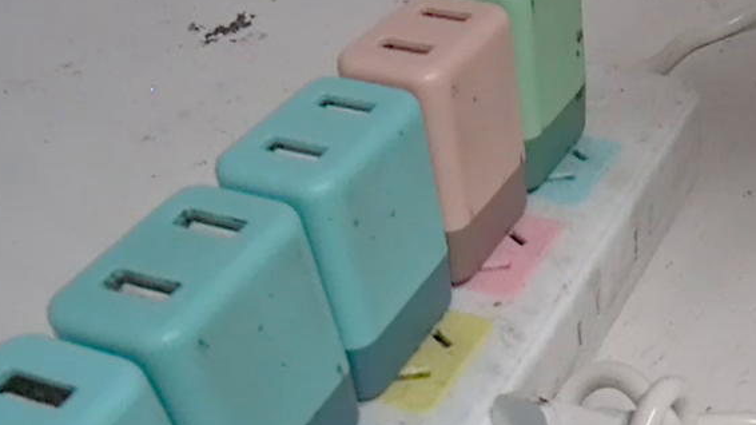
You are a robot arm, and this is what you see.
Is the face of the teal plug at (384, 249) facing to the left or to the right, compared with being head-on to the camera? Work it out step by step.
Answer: Normal (right, down, forward): [0.84, 0.13, -0.53]
Result: to the right
